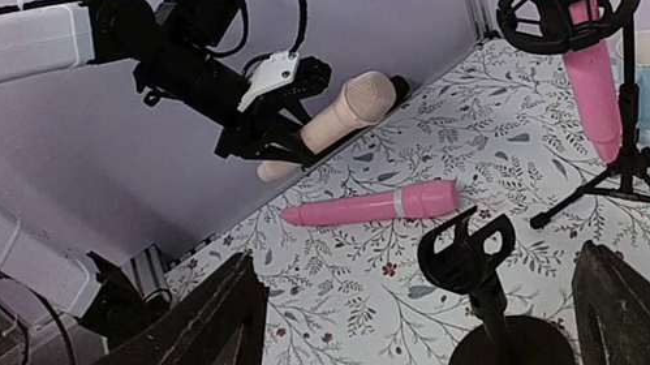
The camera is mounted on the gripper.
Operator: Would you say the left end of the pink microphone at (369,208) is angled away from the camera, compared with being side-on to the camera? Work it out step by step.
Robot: Ends: left (281,218); right (457,194)
Axis, right to left (right, down, forward): [-0.86, 0.13, 0.50]
Result: Yes
